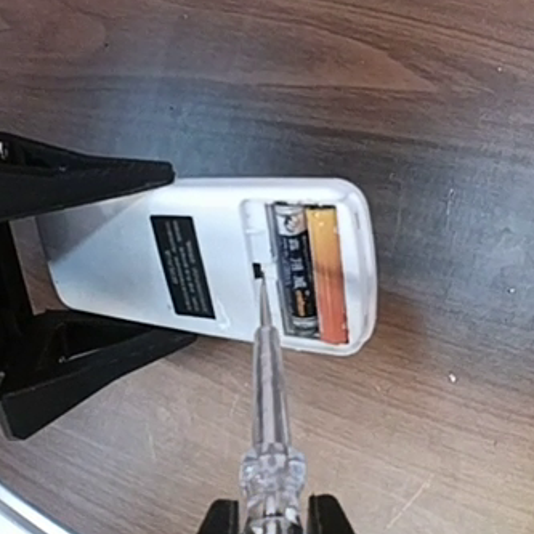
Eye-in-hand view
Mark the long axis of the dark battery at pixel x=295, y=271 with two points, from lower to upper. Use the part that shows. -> x=303, y=339 and x=287, y=203
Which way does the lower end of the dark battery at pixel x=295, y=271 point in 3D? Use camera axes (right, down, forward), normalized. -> (0.13, 0.89, 0.43)
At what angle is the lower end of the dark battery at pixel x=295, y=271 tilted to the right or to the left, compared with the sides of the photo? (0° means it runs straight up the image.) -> 7 degrees right.
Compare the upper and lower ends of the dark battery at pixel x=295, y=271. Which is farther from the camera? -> Lower.
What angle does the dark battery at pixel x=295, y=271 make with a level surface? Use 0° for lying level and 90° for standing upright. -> 29 degrees.
